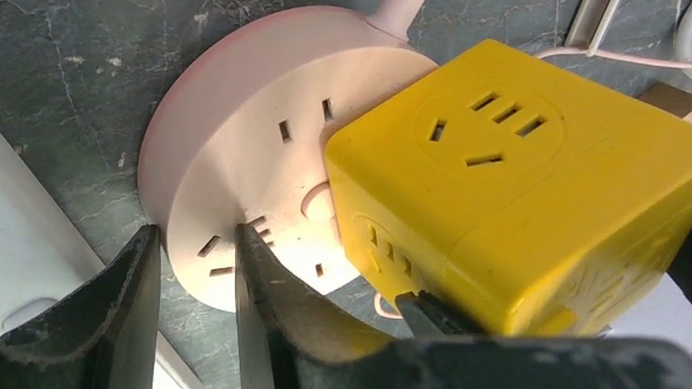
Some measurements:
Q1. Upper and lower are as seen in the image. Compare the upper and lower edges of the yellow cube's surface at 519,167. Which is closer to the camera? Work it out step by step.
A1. Normal (right, down, forward): [-0.15, -0.64, -0.76]
Result: The lower edge.

